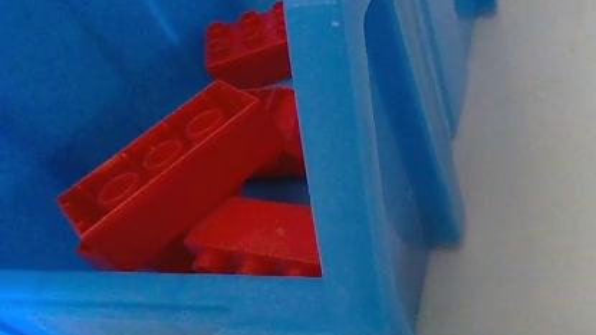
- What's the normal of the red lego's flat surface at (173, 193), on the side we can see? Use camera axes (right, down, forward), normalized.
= [0.47, 0.19, -0.86]
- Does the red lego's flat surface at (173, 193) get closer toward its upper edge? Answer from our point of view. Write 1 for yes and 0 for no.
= 1
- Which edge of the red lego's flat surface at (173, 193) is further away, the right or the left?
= Right.
